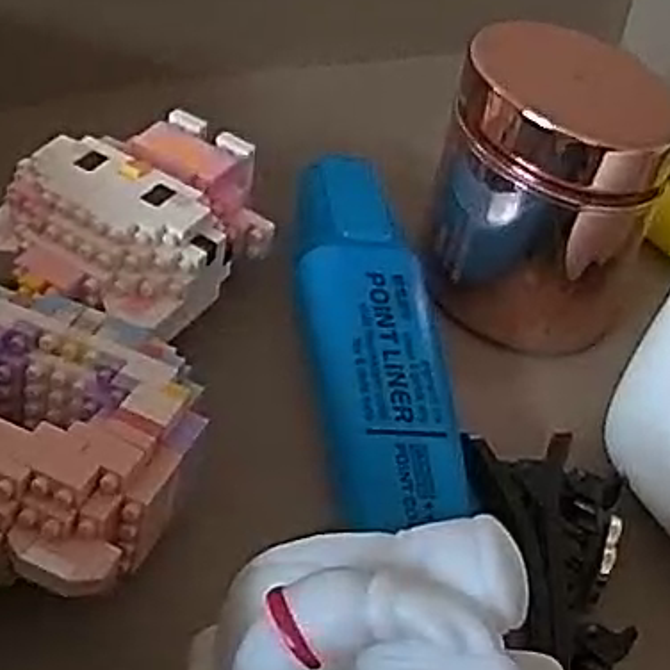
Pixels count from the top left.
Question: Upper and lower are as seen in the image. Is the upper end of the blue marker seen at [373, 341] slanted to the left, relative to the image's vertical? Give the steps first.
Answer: Ends: upper [325, 157]; lower [410, 528]
Result: yes

